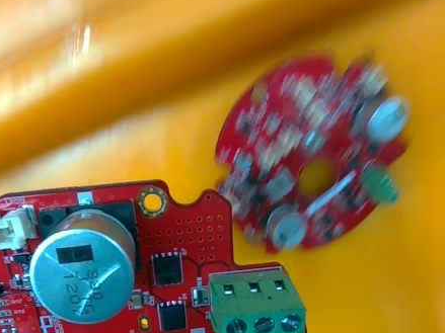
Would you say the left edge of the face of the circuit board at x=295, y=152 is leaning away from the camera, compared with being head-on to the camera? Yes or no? no
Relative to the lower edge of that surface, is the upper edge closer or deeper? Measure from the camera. closer
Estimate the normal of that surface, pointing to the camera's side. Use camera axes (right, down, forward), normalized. x=0.16, y=0.25, z=-0.96
